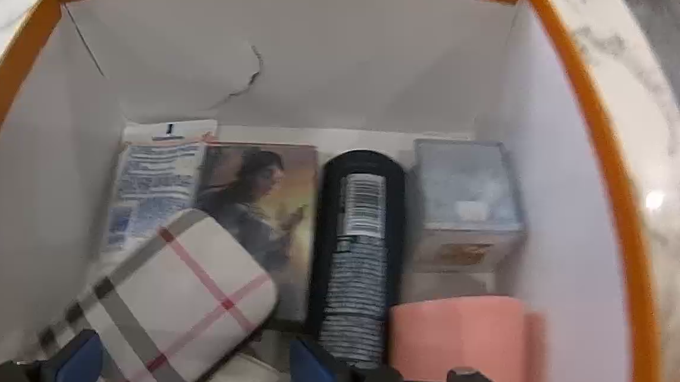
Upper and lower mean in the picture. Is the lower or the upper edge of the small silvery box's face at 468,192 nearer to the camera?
lower
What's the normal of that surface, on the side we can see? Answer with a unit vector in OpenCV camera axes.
[0.02, -0.51, -0.86]
